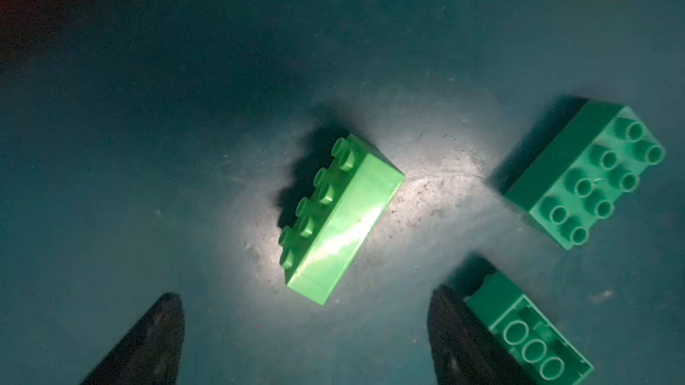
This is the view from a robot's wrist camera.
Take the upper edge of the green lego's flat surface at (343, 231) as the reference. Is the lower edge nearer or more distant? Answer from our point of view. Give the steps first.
Normal (right, down, forward): [0.21, 0.43, -0.88]
Result: More distant.
